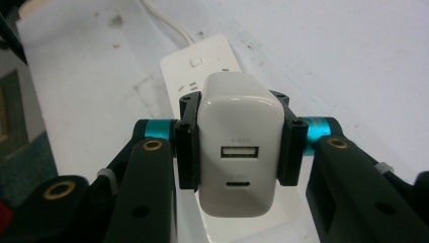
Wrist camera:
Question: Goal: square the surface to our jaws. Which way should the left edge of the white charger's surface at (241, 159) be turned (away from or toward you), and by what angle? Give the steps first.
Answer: Normal (right, down, forward): [-0.03, 0.35, -0.94]
Line between the fingertips: [1.00, 0.01, 0.01]
Result: turn it 2 deg toward me

